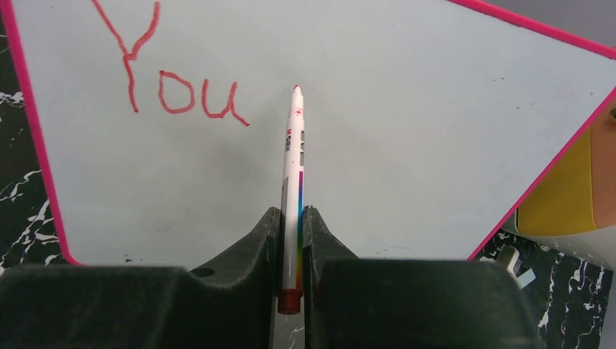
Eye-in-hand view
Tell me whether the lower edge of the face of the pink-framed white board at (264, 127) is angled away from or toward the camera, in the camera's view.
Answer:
away
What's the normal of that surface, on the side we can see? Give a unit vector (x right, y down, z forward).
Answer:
(0.11, 0.59, -0.80)
